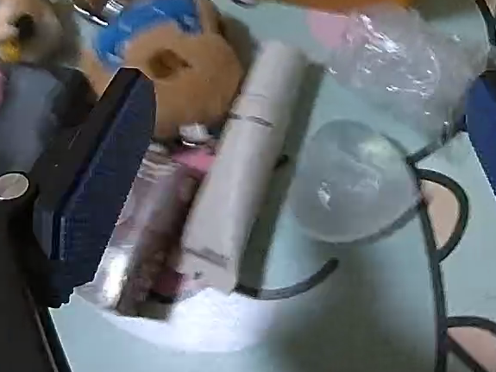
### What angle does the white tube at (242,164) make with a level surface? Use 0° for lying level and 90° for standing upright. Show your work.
Ends: lower (196,282); upper (288,44)
Axis, upper to lower (right, down, forward): x=-0.35, y=0.92, z=-0.17
Up: x=-0.28, y=-0.25, z=-0.93
Result: 1°.

